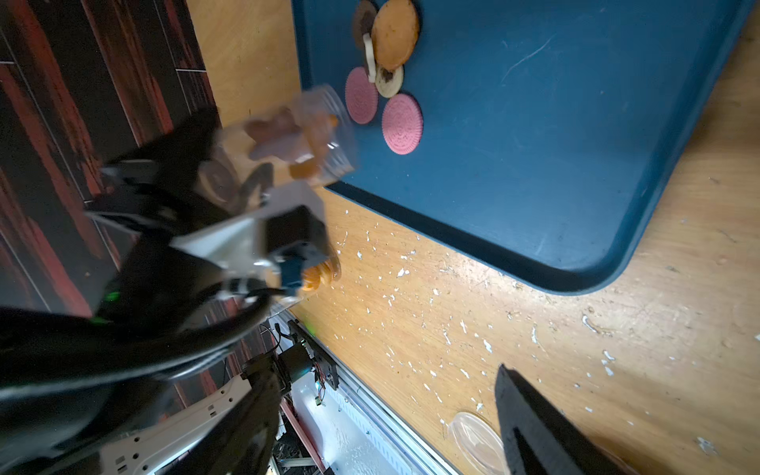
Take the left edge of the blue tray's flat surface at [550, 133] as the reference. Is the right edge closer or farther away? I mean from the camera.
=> closer
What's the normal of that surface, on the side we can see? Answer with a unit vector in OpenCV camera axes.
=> x=-0.73, y=0.32, z=-0.60
